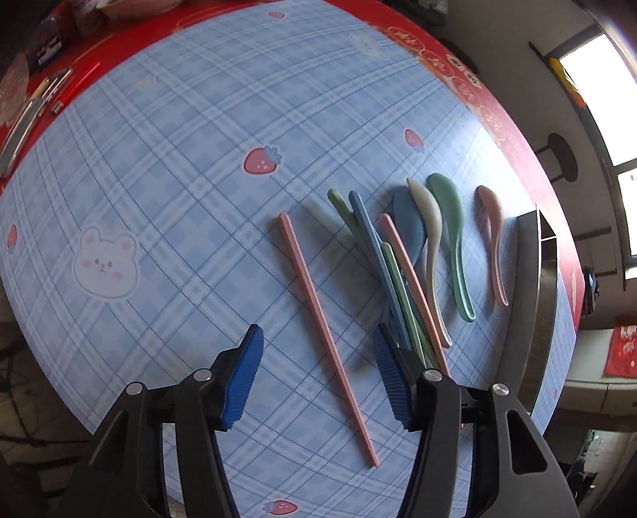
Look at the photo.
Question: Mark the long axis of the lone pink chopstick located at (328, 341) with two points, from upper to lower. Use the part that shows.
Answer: (281, 213) and (378, 466)

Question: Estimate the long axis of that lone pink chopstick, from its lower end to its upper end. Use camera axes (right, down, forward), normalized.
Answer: (-0.34, -0.94, 0.01)

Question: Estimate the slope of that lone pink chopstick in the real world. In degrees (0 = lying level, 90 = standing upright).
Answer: 1°

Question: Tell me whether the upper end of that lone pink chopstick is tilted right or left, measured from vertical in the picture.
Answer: left

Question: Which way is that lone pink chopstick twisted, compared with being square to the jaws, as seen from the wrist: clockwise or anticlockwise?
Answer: anticlockwise

